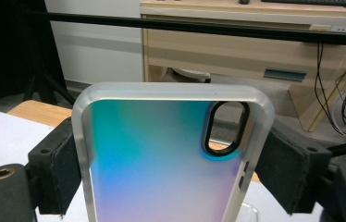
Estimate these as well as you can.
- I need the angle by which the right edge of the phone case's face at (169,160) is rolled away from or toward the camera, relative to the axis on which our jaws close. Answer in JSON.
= {"direction": "away", "degrees": 3}
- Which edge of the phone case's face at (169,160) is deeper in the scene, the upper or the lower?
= the lower edge
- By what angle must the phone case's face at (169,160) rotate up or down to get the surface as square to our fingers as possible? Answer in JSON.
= {"turn": "up", "degrees": 8}
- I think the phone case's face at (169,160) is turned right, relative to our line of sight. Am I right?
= yes
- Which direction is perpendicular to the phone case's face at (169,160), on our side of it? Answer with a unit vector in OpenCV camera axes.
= (0.17, 0.44, -0.88)
